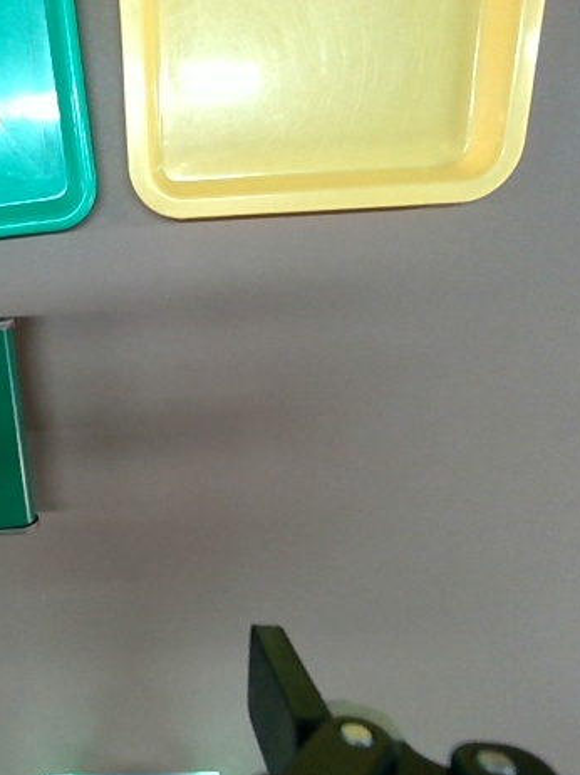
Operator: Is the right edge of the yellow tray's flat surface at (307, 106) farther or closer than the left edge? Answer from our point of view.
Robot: farther
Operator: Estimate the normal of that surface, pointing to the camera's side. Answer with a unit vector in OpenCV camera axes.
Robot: (0.22, 0.29, -0.93)
